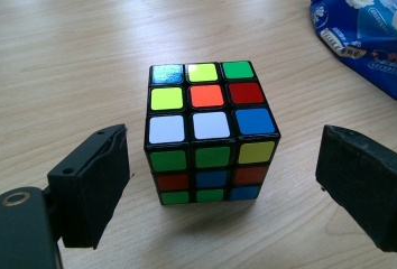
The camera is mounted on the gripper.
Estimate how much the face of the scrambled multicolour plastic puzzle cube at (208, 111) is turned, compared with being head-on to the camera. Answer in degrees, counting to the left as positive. -2
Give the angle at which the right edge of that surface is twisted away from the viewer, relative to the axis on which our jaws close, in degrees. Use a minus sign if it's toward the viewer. 0
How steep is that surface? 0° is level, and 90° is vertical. 2°
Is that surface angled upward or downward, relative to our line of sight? up
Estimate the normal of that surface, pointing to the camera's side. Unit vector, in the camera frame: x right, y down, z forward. x=0.00, y=-0.62, z=-0.79
